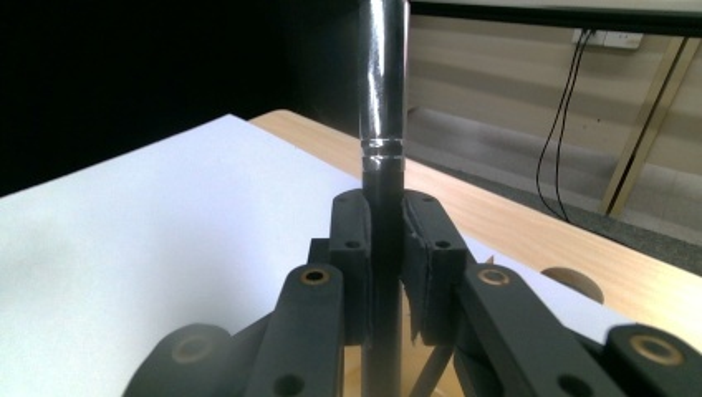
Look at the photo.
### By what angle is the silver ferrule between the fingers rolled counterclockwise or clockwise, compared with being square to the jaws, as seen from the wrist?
1° counterclockwise

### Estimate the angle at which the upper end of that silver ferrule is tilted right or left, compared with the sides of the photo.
0°

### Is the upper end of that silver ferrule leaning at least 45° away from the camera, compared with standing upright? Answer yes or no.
No

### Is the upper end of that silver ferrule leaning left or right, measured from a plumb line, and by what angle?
1° right

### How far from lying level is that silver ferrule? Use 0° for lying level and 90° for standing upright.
60°

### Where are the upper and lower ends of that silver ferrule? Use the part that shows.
(383, 0) and (383, 171)

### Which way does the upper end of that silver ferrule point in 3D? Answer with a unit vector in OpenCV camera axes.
[-0.01, -0.99, -0.10]

